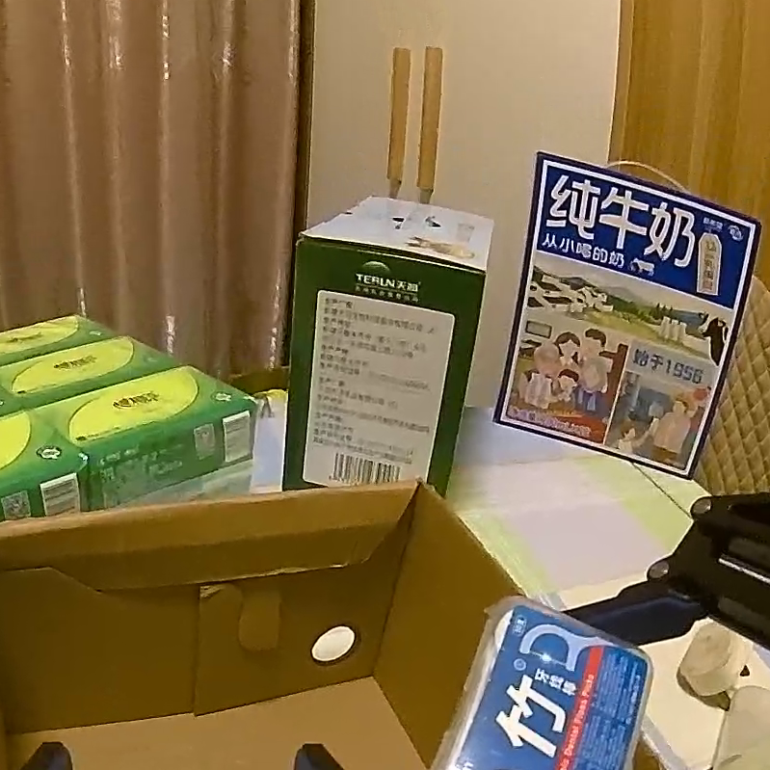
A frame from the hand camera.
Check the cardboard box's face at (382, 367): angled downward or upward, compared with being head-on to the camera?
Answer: Downward.
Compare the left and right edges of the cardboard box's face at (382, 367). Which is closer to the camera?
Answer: The right edge.
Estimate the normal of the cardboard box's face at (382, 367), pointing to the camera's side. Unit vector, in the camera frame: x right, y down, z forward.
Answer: [-0.17, 0.34, -0.92]
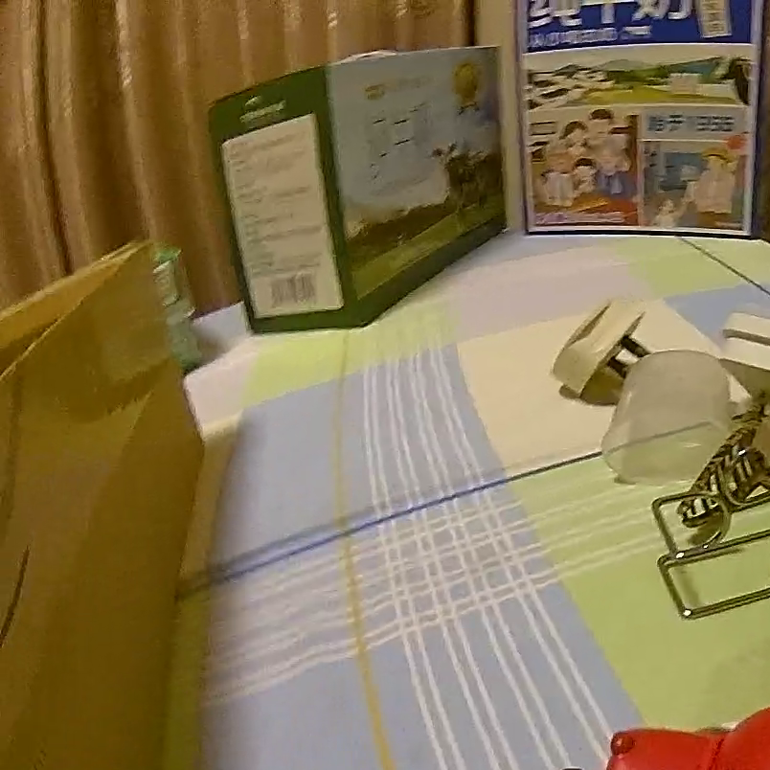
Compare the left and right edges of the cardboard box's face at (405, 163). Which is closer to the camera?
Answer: The left edge.
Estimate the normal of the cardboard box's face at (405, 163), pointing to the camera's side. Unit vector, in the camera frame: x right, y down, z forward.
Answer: [0.83, 0.02, -0.56]
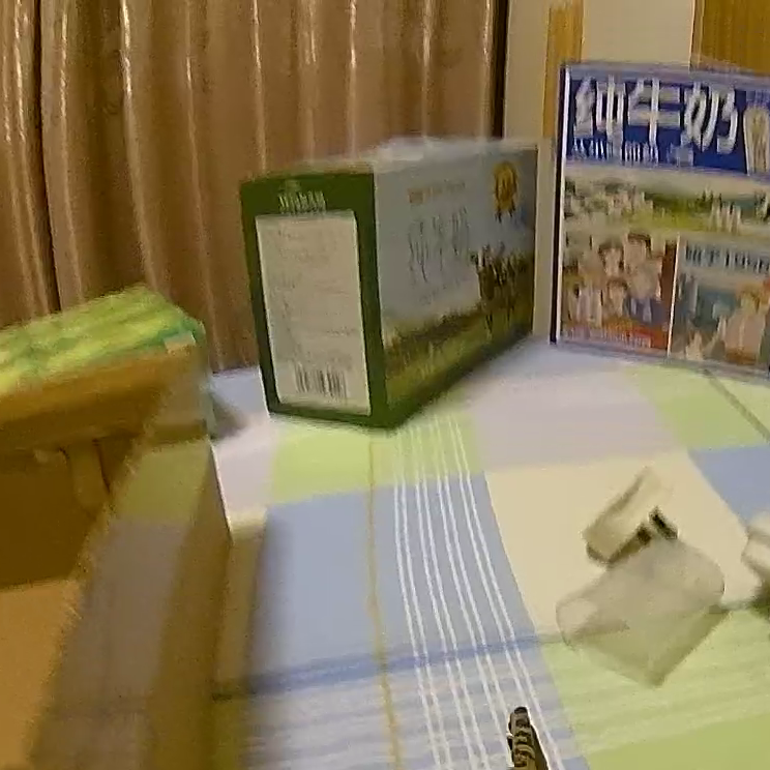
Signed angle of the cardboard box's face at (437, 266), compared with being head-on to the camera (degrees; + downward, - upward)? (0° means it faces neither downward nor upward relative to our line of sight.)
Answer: 7
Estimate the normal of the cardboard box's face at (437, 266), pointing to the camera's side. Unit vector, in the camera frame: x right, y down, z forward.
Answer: [0.83, 0.11, -0.54]
